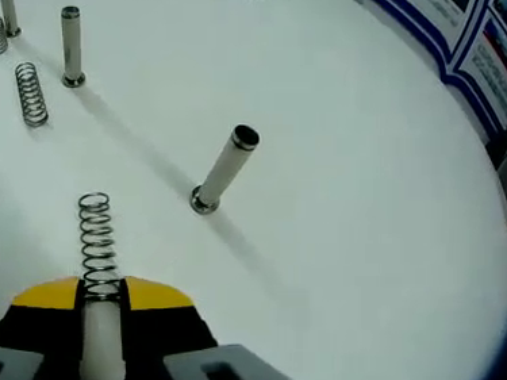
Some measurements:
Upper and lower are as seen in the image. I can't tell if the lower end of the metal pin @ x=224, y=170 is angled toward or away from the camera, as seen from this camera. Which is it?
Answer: Away from the camera
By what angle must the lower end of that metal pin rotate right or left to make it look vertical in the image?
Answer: Turn it right by 33°
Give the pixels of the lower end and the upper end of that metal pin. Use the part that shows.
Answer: x=196, y=211 and x=250, y=128
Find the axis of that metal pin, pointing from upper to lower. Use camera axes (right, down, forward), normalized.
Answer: x=-0.43, y=0.47, z=0.77
